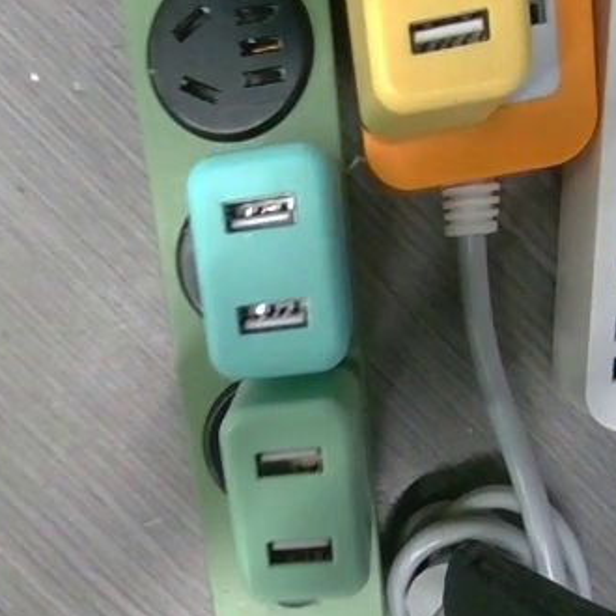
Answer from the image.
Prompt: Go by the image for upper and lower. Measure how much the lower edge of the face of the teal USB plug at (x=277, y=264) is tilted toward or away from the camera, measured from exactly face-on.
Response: away from the camera by 4°

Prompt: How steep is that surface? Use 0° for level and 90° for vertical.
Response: 1°

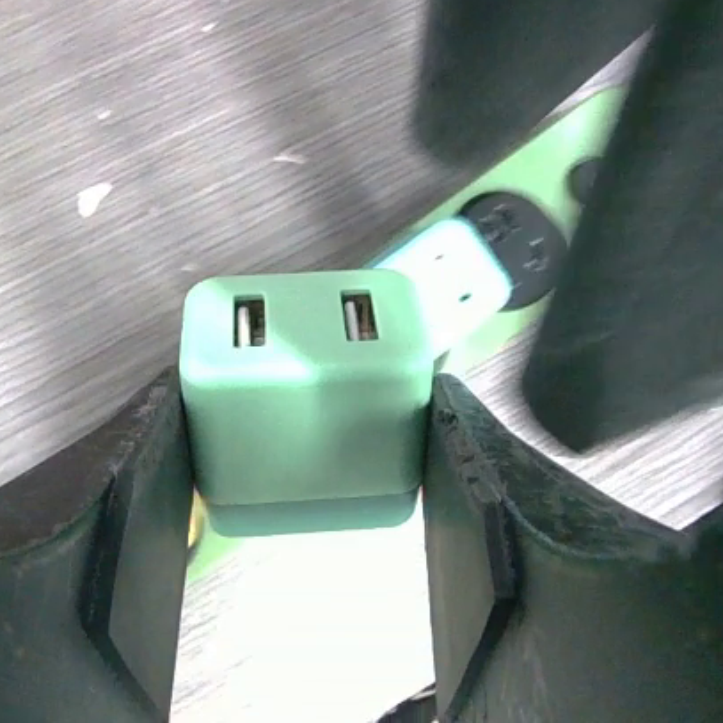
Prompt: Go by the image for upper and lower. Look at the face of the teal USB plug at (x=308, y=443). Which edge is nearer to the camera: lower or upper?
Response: the upper edge

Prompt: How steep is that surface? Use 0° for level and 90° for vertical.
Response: 40°

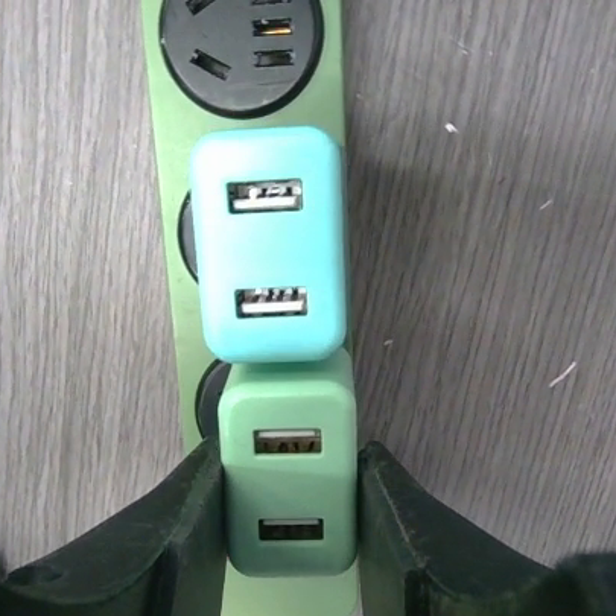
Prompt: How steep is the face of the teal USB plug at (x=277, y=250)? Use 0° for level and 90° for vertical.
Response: 3°

